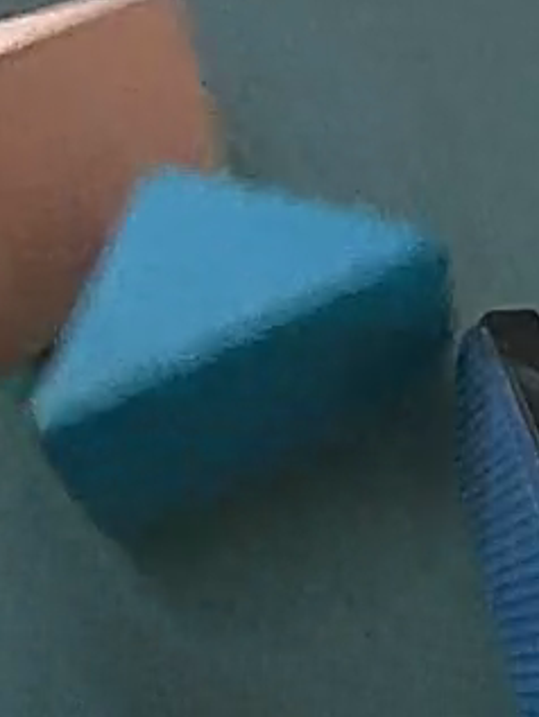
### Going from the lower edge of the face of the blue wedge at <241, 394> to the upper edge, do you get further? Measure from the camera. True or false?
False

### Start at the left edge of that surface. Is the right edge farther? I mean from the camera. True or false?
True

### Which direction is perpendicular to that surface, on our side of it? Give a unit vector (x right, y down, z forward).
(0.42, 0.77, -0.48)

